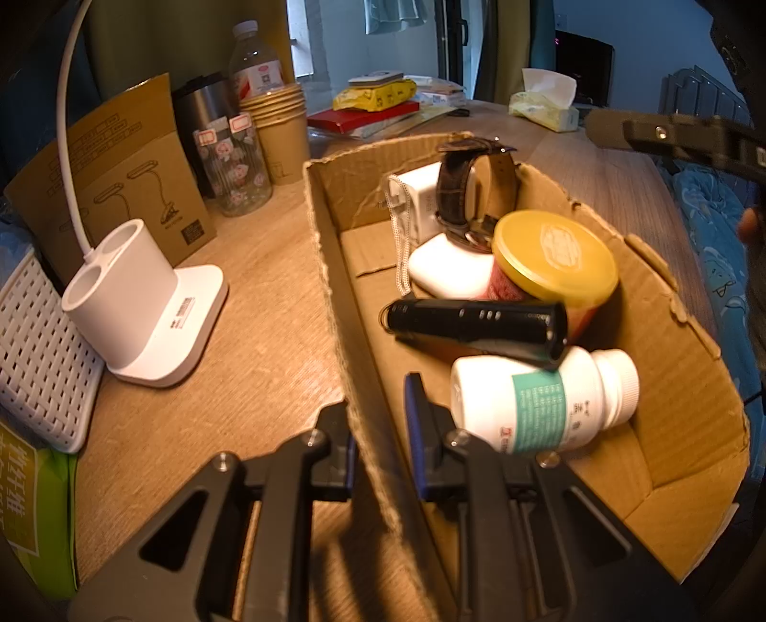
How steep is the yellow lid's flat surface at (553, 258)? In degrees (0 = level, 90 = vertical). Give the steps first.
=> Normal (right, down, forward): x=-0.09, y=-0.64, z=-0.76
Up: x=-0.09, y=-0.63, z=-0.77
Result: 1 degree
